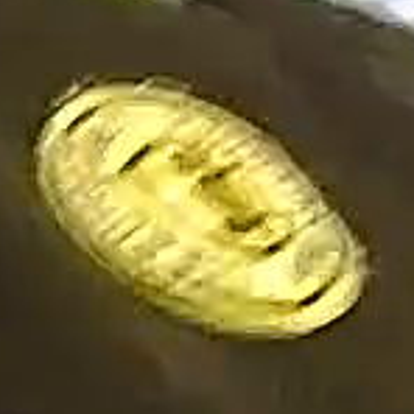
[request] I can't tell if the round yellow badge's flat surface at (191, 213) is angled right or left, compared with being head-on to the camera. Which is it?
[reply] right
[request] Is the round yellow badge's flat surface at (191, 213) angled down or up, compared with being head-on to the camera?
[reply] up
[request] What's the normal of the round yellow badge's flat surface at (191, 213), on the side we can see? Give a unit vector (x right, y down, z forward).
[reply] (0.45, -0.73, -0.51)
